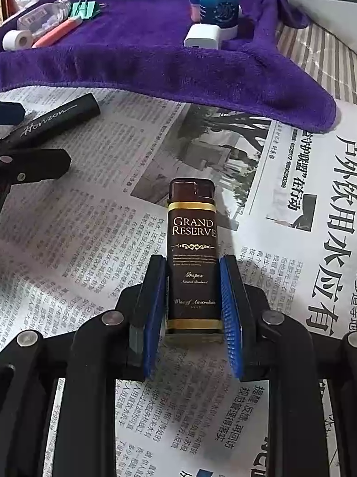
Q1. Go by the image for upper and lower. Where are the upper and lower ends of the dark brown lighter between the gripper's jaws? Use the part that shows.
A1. <193, 178> and <194, 344>

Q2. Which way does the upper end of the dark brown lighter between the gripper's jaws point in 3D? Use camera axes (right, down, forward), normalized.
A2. x=0.02, y=-0.91, z=0.41

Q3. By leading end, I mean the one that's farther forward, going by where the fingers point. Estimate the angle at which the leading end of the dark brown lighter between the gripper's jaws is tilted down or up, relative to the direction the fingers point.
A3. up by 42 degrees

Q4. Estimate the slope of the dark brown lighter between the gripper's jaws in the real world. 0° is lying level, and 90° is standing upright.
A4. 0 degrees

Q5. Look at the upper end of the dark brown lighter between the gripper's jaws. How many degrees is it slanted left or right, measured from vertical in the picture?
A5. left by 1 degree

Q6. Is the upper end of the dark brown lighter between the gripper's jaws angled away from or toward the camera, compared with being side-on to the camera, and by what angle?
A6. away from the camera by 22 degrees

